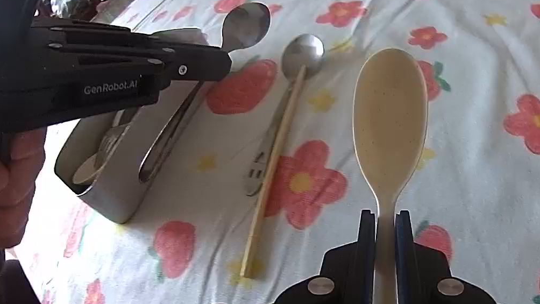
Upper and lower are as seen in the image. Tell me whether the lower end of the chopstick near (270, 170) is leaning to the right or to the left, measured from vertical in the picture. To the left.
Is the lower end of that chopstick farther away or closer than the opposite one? Closer.
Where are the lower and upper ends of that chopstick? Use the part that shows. (244, 277) and (305, 65)
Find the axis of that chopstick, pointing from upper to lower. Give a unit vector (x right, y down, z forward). (-0.27, 0.83, -0.49)
